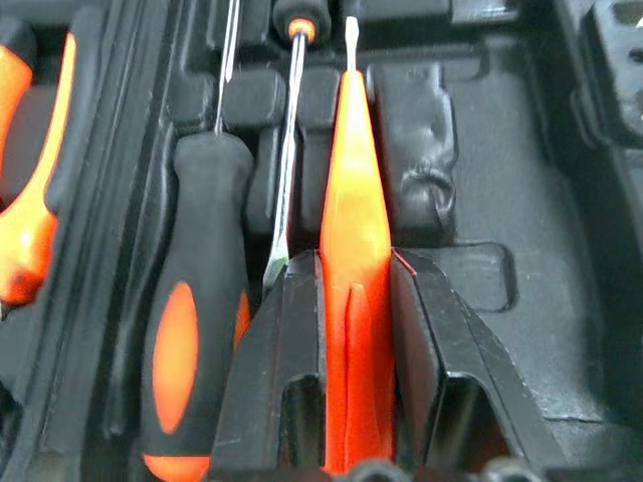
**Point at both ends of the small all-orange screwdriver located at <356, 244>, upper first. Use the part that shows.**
<350, 17> and <362, 474>

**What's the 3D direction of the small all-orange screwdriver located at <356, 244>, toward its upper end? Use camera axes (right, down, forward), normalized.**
x=0.00, y=-0.95, z=0.32

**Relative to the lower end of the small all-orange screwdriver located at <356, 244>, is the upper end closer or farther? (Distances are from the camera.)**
farther

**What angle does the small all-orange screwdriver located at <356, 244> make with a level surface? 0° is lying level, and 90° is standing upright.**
0°

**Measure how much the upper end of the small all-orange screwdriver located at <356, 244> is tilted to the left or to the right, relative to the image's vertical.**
left by 2°

